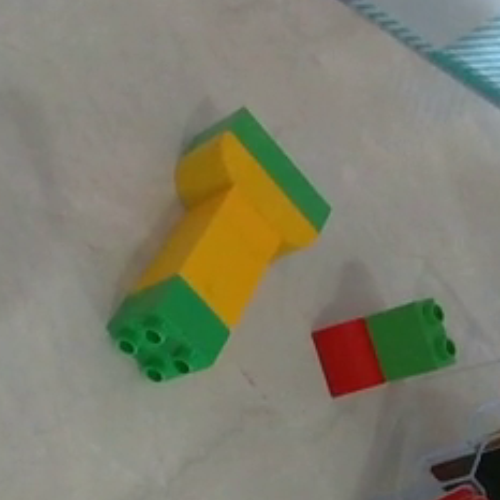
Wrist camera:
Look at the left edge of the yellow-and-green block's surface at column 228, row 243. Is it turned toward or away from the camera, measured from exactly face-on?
Toward
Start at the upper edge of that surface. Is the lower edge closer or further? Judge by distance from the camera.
Closer
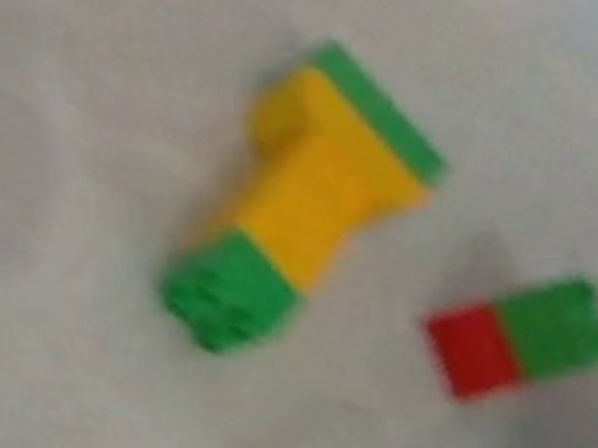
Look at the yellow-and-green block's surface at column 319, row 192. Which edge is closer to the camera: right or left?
The left edge
